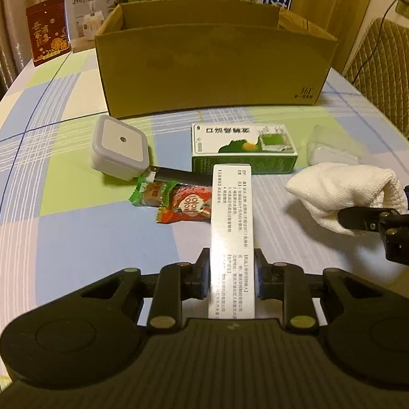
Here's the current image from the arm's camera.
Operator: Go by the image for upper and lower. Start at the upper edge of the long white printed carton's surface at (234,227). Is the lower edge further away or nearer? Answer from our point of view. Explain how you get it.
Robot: Normal (right, down, forward): (-0.08, -0.40, -0.91)
Result: Nearer.
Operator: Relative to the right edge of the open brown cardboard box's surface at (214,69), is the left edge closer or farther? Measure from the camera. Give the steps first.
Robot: Normal (right, down, forward): (0.21, 0.84, -0.50)
Result: Closer.
